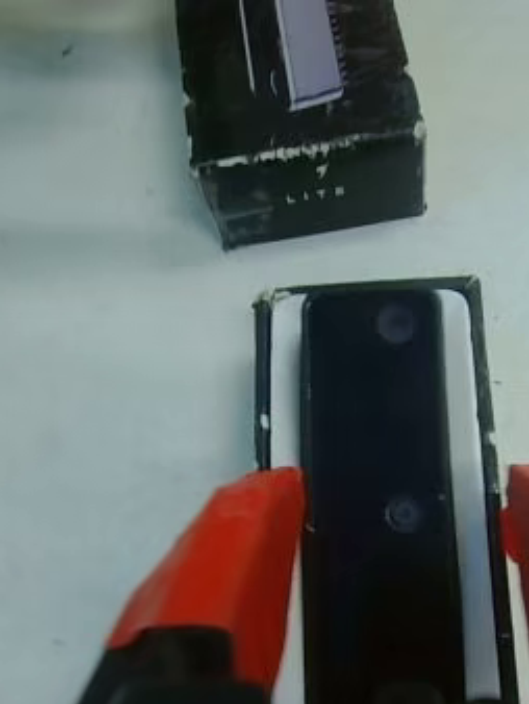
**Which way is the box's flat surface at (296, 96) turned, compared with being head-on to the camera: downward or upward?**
Up.

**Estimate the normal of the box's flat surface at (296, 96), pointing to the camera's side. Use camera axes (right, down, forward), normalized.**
x=-0.18, y=-0.51, z=-0.84

